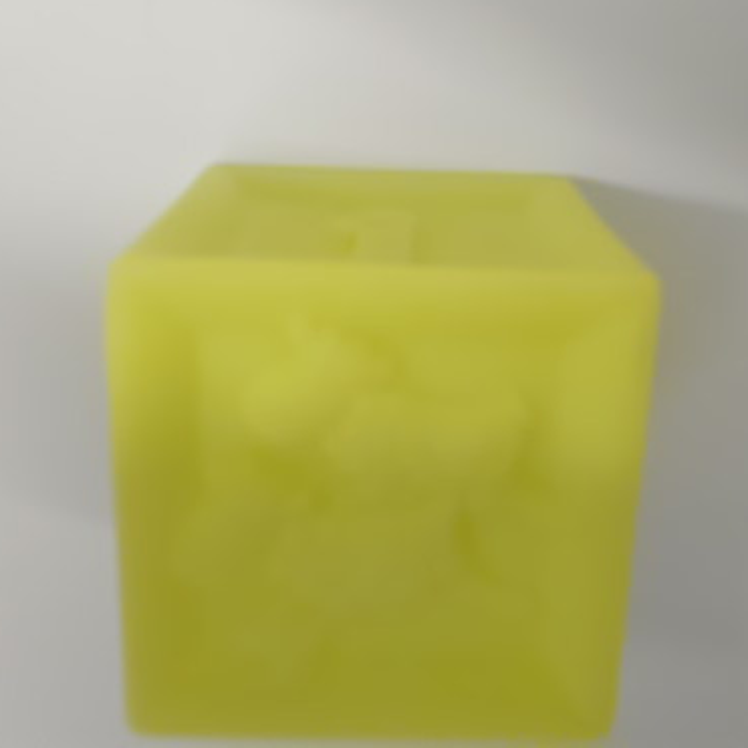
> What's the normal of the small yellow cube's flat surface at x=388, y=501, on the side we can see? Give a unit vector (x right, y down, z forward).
x=0.00, y=0.35, z=-0.94
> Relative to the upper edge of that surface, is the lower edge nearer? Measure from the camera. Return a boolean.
false
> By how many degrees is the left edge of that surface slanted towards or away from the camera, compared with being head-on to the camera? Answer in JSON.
{"direction": "towards", "degrees": 1}
